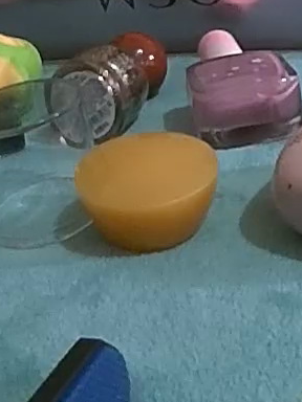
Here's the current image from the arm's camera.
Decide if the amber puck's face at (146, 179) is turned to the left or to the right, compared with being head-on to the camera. to the left
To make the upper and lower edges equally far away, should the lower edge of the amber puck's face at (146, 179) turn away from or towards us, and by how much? turn it away from us by 54°
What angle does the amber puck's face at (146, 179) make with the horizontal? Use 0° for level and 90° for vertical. 8°
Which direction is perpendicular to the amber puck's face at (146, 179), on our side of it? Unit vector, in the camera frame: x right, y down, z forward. x=-0.13, y=-0.78, z=-0.61
